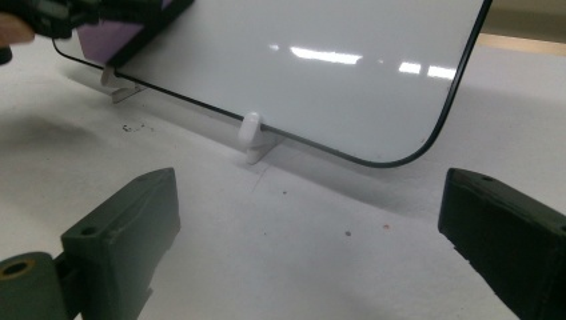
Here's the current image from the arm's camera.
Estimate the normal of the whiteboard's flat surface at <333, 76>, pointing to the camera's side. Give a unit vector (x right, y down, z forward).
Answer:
[-0.45, -0.02, -0.89]
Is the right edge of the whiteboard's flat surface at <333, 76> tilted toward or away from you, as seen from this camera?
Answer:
Toward.
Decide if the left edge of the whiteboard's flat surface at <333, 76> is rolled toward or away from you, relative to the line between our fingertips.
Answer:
Away.
